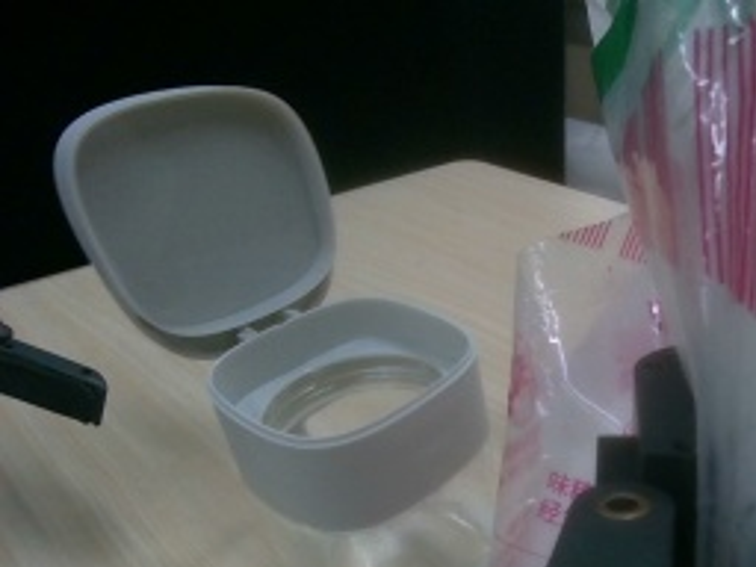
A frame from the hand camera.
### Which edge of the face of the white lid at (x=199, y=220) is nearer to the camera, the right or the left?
left

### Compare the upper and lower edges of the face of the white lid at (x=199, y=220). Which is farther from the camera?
lower

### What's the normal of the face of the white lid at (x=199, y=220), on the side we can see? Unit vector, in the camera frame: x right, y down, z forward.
x=0.65, y=0.23, z=-0.72

